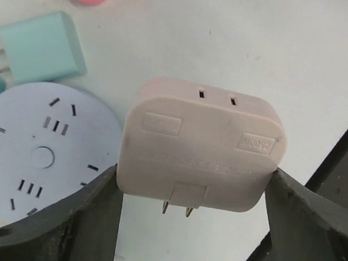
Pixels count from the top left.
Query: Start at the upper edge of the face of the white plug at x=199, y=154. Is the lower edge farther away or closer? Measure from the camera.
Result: Farther away.
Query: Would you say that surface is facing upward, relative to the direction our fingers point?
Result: Yes.
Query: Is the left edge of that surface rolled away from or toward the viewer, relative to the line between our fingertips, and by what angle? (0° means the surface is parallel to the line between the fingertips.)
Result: 2° toward.
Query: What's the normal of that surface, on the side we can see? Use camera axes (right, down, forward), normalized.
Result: (-0.03, 0.56, -0.83)
